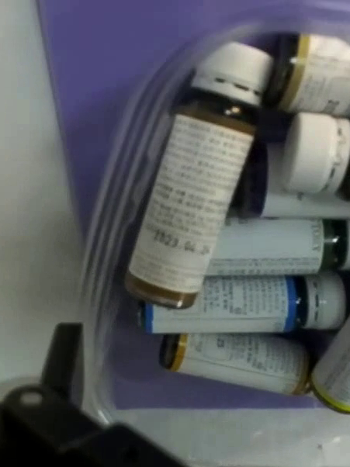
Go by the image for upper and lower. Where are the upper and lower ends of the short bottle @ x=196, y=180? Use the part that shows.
x=241, y=44 and x=155, y=304

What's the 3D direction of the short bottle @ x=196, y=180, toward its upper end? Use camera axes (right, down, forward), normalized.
x=0.31, y=-0.94, z=-0.11

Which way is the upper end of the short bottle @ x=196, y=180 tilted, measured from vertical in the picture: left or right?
right

